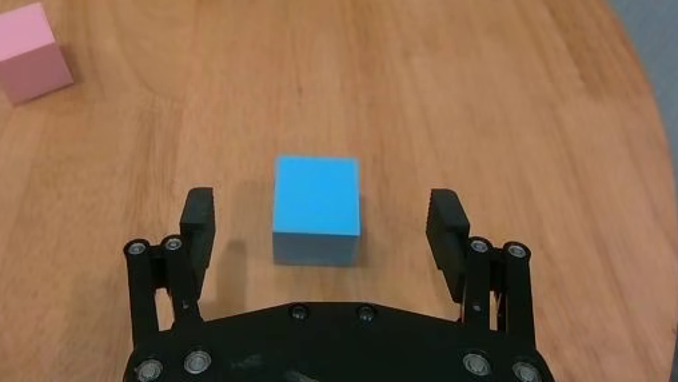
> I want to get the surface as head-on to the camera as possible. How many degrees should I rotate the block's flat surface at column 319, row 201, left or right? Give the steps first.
Normal (right, down, forward): [0.09, -0.45, -0.89]
Result: Turn it left by 4 deg
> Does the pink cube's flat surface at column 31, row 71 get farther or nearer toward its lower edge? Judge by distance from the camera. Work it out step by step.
Normal (right, down, forward): [0.52, 0.77, -0.37]
Result: Farther
